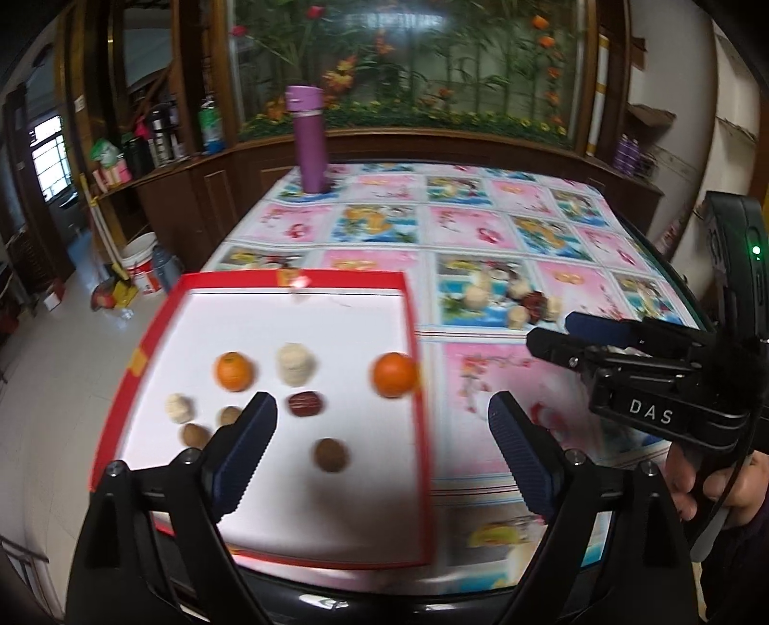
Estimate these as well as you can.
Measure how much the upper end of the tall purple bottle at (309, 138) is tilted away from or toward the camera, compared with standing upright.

0 deg

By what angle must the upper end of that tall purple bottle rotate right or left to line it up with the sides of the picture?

Turn it 7 deg right

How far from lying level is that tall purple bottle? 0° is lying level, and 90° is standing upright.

86 deg

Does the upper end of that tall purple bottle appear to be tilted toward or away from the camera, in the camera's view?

Toward the camera

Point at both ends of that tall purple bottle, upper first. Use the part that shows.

(303, 83) and (317, 193)

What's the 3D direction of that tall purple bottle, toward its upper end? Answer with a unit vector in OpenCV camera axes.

x=-0.03, y=-0.70, z=-0.71

